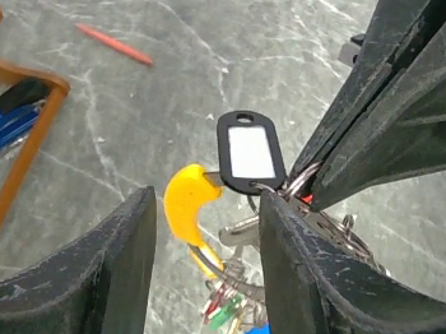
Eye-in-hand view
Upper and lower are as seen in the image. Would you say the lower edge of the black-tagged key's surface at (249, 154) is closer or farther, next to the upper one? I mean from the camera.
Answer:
Closer
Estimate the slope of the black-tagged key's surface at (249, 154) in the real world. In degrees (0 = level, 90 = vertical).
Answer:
21 deg
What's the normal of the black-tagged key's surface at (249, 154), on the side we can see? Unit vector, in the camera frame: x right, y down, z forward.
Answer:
x=-0.05, y=-0.72, z=-0.69
